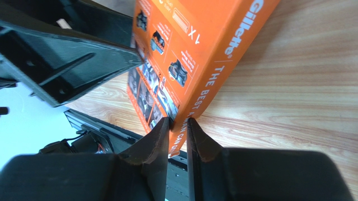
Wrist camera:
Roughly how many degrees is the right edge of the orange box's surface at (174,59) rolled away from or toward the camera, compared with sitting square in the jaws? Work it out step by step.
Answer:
Normal (right, down, forward): x=-0.82, y=0.24, z=-0.51
Line between the fingertips: x=1.00, y=-0.01, z=0.00
Result: toward the camera by 56 deg
